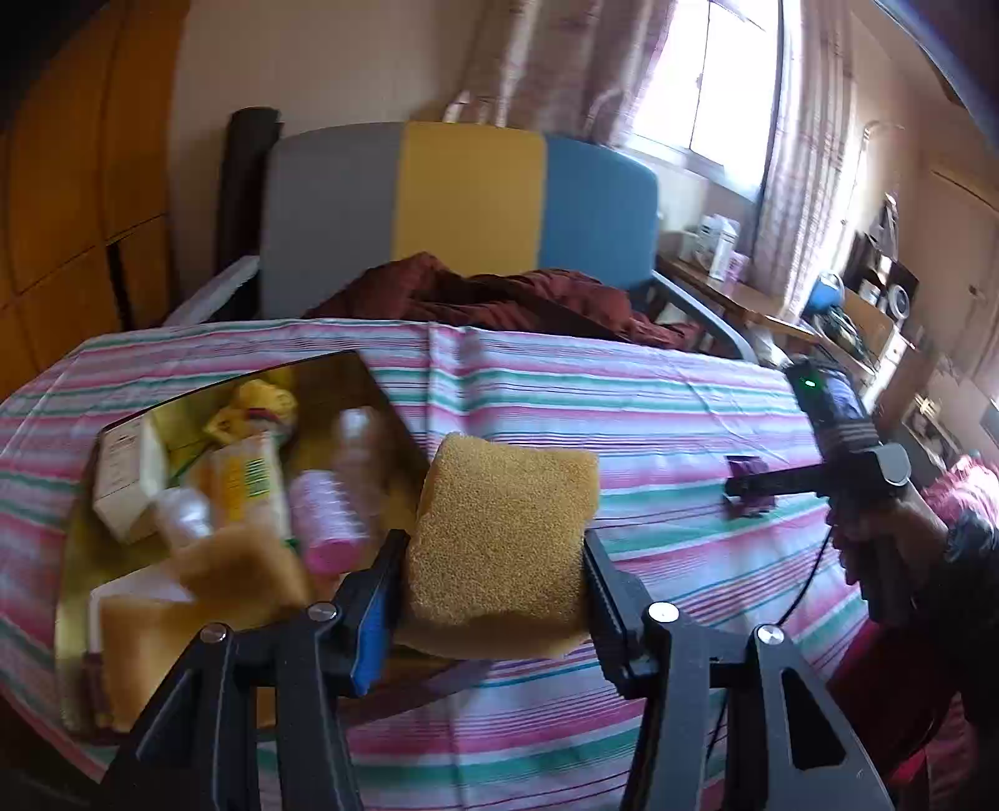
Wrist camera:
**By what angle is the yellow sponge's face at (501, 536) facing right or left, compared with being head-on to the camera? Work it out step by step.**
Normal (right, down, forward): x=0.07, y=-0.73, z=-0.68
Result: Right by 5 deg.

